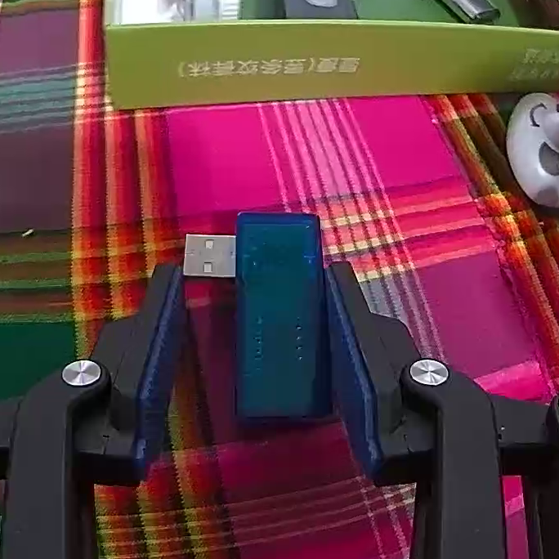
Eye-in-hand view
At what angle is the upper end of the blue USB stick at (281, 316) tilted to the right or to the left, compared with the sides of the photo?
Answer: left by 1°
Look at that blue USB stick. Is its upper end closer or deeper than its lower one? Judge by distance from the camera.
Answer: deeper
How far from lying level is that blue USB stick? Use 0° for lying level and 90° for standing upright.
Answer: 7°
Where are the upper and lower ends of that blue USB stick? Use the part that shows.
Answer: (278, 211) and (283, 419)
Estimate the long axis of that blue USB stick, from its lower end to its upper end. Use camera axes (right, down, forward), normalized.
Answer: [-0.03, -0.96, 0.28]
